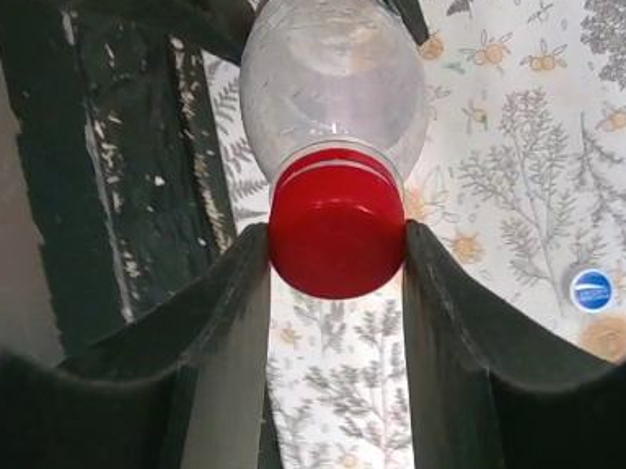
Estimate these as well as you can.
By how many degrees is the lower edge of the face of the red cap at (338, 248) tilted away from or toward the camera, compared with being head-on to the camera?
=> 37° away
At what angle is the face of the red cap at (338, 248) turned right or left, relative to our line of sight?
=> 4° right
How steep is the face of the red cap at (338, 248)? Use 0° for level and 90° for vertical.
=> 30°
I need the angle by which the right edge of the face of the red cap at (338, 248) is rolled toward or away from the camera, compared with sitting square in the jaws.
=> 4° away
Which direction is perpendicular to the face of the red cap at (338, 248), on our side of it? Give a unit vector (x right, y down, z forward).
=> x=0.02, y=0.59, z=-0.81
